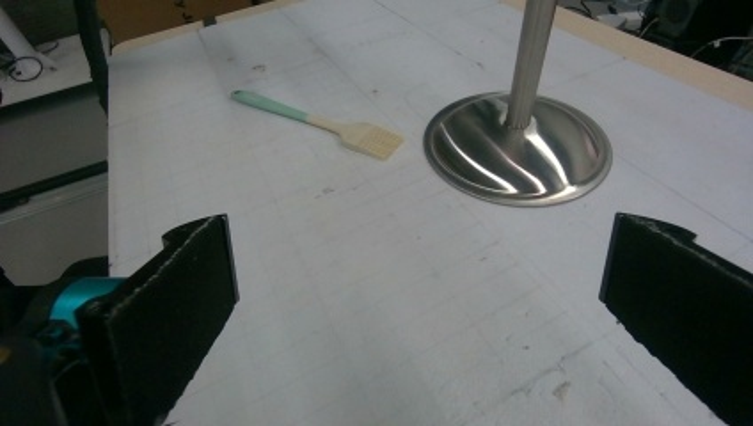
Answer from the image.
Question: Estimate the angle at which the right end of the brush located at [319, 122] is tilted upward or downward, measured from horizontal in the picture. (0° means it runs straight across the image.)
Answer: 19° down

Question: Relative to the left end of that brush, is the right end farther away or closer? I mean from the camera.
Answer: closer

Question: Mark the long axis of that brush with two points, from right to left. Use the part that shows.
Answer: [399, 150] and [232, 92]

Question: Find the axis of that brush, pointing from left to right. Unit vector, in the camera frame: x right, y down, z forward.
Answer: x=0.82, y=0.37, z=-0.44

